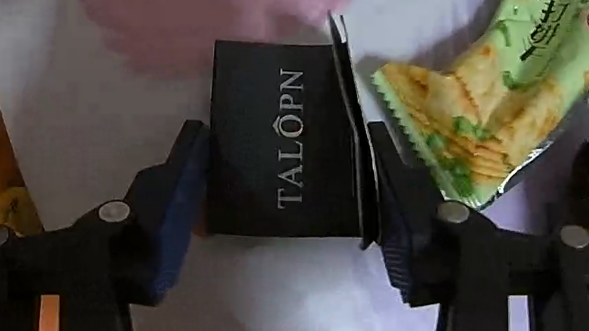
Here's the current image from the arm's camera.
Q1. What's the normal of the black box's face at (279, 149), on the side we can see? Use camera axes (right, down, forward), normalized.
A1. (-0.02, -0.13, -0.99)

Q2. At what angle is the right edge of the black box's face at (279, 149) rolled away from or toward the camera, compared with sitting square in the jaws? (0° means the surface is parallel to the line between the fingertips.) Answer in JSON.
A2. {"direction": "toward", "degrees": 2}

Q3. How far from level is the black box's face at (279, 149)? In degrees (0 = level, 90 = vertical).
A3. 5 degrees.

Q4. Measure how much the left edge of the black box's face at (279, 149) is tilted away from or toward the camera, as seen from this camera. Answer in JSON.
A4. {"direction": "away", "degrees": 3}

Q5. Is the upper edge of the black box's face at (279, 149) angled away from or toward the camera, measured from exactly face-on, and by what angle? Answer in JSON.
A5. {"direction": "away", "degrees": 10}

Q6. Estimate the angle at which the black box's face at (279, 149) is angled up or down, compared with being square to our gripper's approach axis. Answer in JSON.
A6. {"direction": "up", "degrees": 43}

